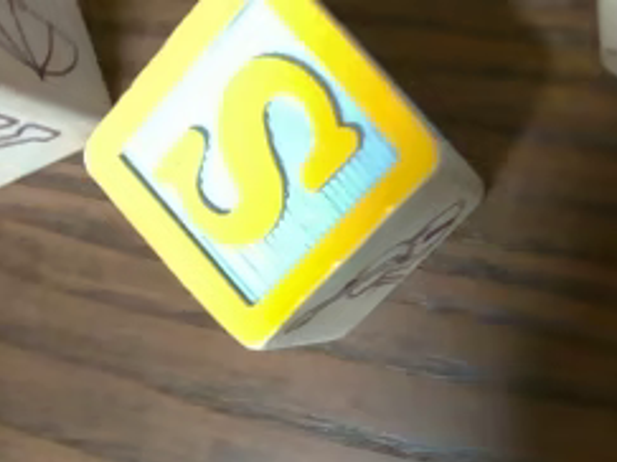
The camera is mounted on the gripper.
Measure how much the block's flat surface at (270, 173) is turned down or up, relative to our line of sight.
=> up by 7 degrees
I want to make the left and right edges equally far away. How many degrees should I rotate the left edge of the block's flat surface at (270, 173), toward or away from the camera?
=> turn it toward the camera by 21 degrees
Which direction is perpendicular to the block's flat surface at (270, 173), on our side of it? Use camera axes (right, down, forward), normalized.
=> (-0.32, -0.06, -0.94)
